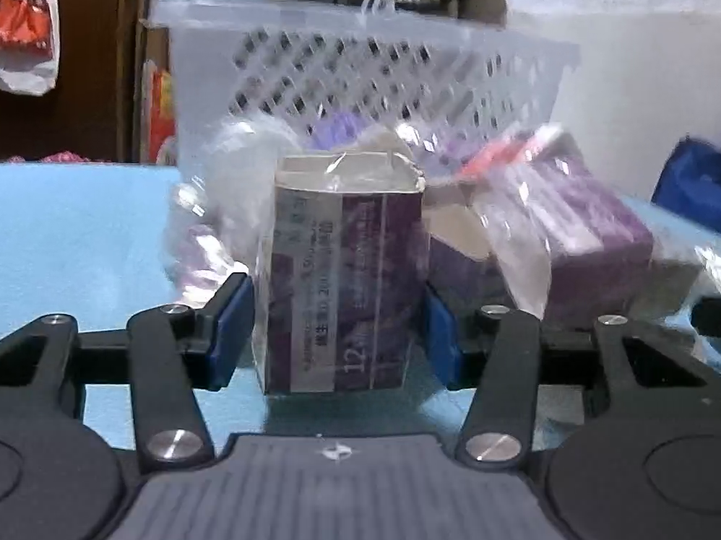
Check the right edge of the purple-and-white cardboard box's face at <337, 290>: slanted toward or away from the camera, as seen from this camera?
away from the camera

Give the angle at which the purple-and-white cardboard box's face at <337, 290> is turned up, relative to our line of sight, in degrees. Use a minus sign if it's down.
-15

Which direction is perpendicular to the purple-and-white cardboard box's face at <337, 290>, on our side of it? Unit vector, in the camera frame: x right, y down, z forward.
(0.19, 0.22, -0.96)

